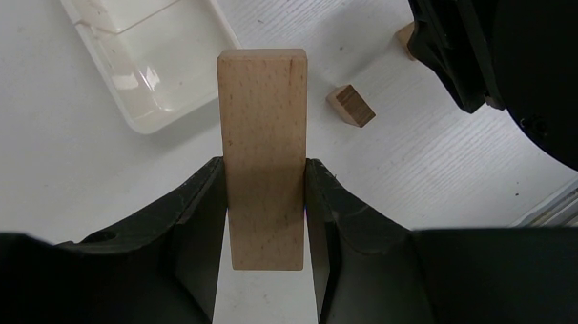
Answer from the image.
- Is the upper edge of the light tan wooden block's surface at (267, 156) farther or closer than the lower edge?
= closer
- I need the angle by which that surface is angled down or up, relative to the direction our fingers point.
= 30 degrees up
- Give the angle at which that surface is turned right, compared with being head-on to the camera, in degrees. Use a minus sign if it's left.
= -3
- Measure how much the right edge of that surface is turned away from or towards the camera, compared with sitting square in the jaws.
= 1 degree towards
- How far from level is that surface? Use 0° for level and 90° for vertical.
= 18 degrees
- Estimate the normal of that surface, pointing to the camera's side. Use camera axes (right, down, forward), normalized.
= [0.00, 0.45, -0.89]
